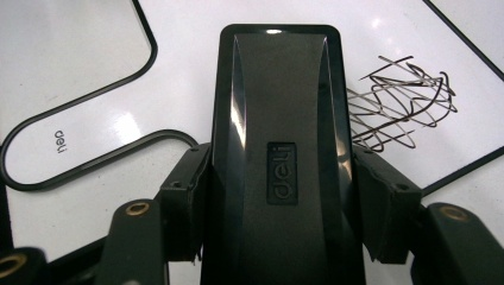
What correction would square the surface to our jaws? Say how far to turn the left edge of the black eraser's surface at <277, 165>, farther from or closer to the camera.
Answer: Turn it 3 deg closer to the camera.
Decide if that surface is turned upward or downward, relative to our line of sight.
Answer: Up.
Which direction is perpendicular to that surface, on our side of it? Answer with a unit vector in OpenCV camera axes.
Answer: [-0.04, -0.34, -0.94]
